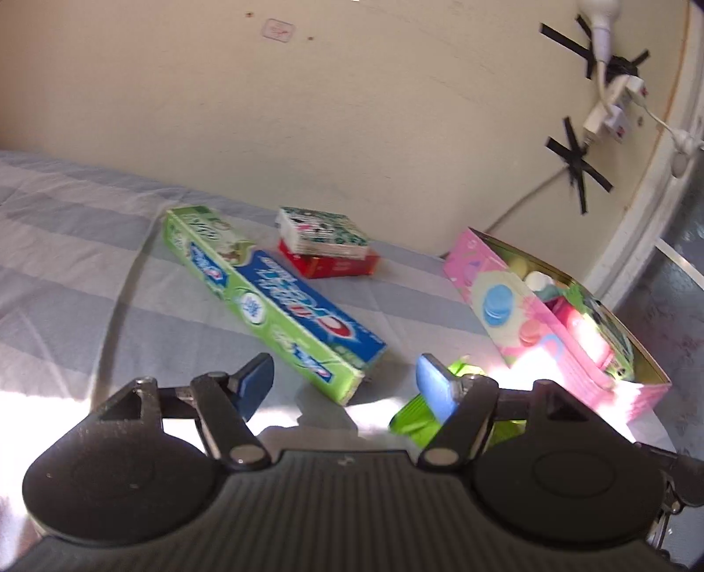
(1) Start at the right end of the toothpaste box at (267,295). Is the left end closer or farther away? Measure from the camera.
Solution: Farther away.
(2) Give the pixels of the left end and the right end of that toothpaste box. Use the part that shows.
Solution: (171,207) and (368,379)
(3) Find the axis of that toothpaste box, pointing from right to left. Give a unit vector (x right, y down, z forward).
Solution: [-0.76, -0.55, 0.33]
